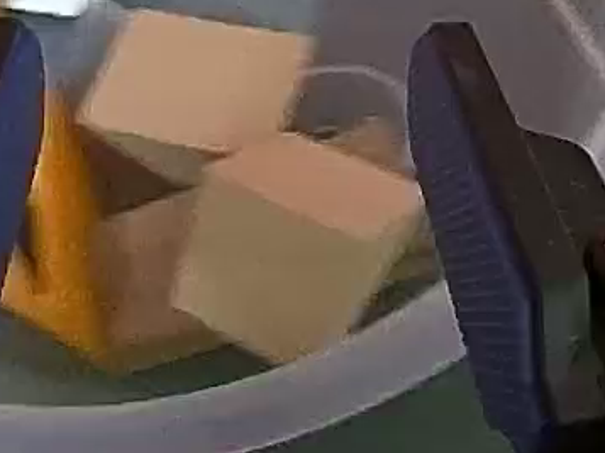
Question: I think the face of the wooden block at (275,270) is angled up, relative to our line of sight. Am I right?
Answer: No.

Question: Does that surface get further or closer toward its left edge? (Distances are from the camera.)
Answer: Further.

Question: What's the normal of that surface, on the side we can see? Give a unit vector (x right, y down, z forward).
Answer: [-0.44, 0.21, -0.87]

